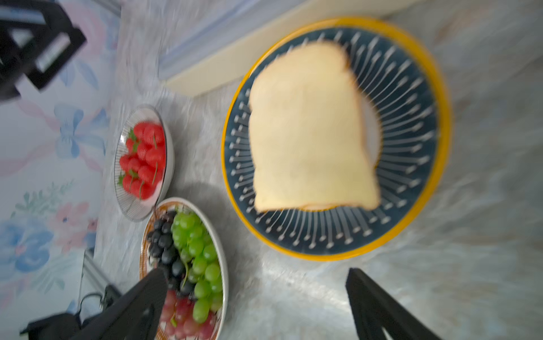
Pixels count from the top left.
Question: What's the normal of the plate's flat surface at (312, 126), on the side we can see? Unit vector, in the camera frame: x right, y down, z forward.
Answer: (-0.46, -0.09, -0.88)

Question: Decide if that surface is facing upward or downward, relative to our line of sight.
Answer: up

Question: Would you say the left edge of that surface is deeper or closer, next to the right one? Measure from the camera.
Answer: deeper

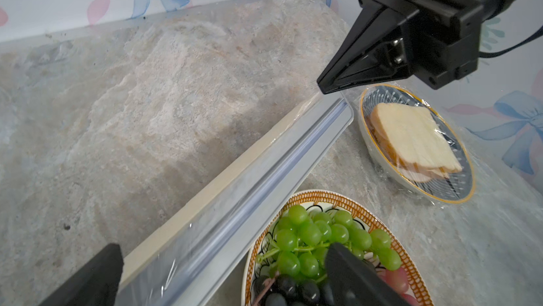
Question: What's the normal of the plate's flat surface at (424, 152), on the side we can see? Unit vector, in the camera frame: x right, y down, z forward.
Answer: (0.46, -0.39, -0.79)

